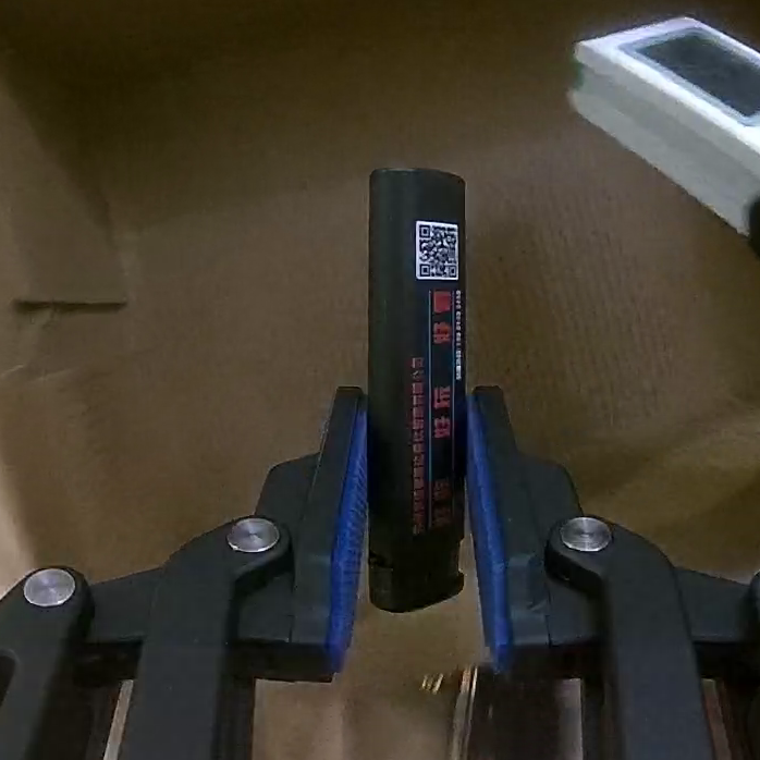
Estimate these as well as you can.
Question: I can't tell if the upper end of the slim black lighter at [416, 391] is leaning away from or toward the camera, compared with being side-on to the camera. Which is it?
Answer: Toward the camera

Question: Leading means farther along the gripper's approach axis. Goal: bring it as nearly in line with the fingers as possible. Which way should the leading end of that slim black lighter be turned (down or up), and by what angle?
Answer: Turn it 69° down

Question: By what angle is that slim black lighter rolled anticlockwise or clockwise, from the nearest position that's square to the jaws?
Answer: 1° anticlockwise

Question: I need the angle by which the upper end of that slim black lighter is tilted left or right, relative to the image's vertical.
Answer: 1° left

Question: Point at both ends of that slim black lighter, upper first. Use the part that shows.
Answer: [412, 167] and [420, 613]

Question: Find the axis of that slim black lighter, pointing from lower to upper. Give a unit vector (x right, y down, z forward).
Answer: (-0.02, -0.99, -0.13)

